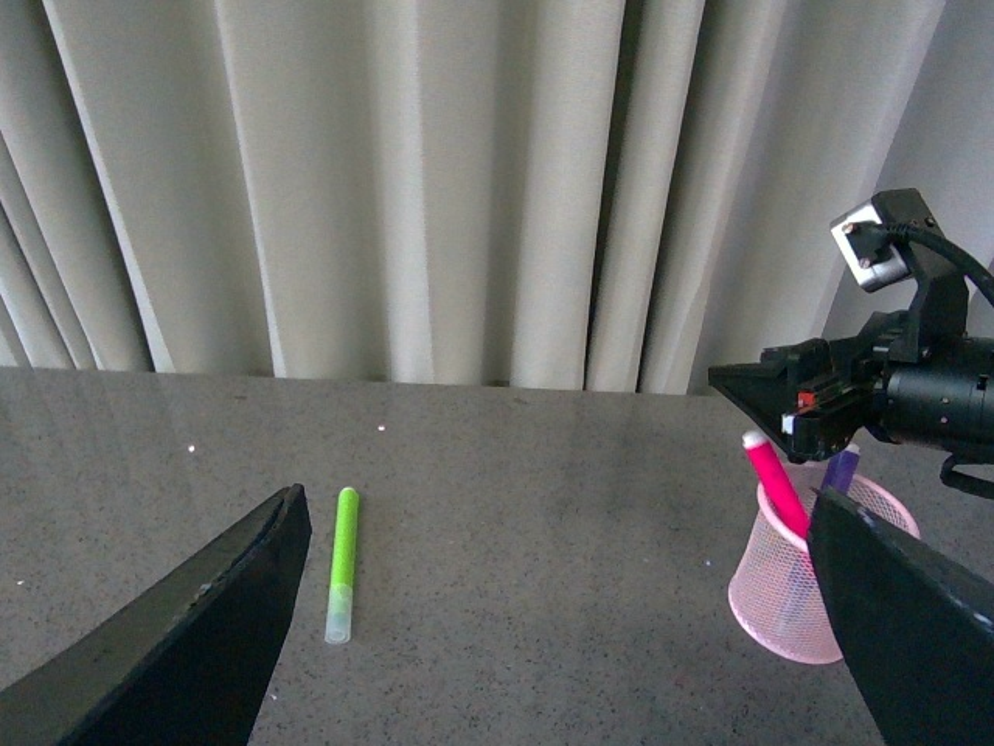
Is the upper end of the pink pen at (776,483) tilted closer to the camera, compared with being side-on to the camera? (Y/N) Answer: Y
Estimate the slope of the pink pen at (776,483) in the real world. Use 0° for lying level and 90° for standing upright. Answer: 53°
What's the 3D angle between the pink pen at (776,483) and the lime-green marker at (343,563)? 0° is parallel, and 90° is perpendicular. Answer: 68°
